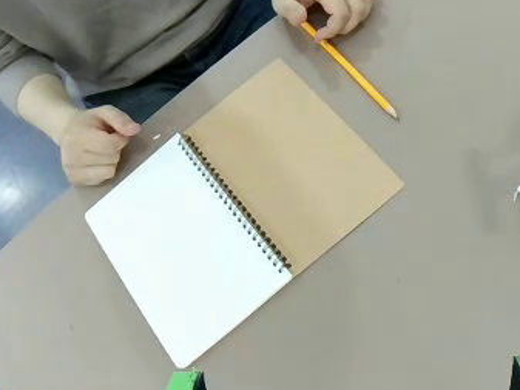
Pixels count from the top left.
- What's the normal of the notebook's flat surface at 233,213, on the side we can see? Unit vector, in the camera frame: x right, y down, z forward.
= x=-0.27, y=-0.35, z=-0.90
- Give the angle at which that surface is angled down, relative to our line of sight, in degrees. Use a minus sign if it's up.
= -20
